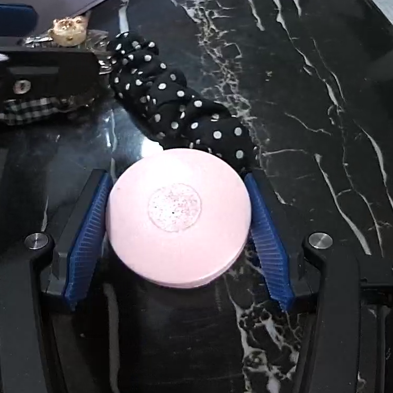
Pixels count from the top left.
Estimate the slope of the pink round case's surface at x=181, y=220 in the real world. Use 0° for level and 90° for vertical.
2 deg

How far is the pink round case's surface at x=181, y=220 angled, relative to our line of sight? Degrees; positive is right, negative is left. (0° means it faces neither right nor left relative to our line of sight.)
-7

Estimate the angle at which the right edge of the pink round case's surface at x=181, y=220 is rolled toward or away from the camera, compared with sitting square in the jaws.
toward by 7 deg

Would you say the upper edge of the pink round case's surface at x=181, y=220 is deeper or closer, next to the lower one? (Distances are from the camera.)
deeper

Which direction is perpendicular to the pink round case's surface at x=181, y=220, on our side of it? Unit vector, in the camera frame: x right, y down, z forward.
x=-0.08, y=-0.35, z=-0.93

